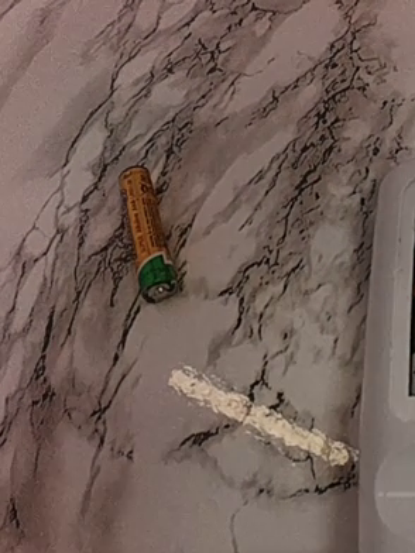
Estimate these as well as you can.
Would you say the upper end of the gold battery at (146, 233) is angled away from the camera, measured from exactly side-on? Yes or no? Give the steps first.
Ends: upper (133, 166); lower (163, 299)
Axis, lower to upper (right, down, forward): x=-0.29, y=-0.80, z=0.52
Result: yes

